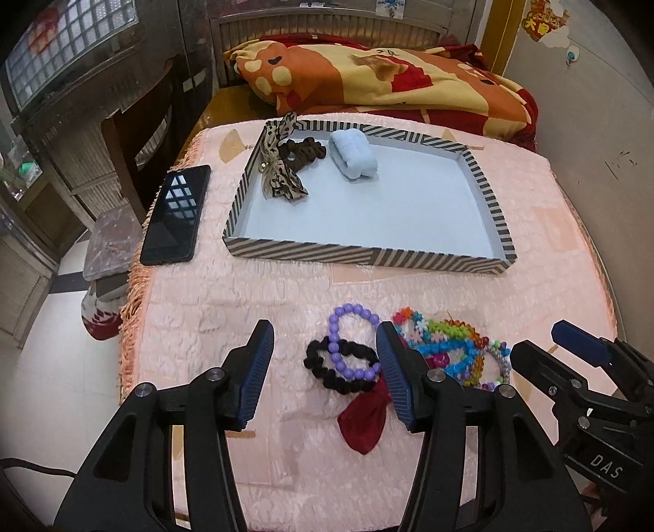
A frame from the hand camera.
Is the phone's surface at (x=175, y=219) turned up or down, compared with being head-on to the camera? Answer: Up
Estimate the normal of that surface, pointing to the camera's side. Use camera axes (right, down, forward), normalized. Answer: x=0.07, y=-0.46, z=-0.88
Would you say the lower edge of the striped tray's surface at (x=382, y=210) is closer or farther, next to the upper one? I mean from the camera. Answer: Closer
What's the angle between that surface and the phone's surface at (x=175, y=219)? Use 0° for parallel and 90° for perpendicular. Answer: 1°
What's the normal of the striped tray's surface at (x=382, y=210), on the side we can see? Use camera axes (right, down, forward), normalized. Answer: x=0.05, y=-0.47, z=-0.88
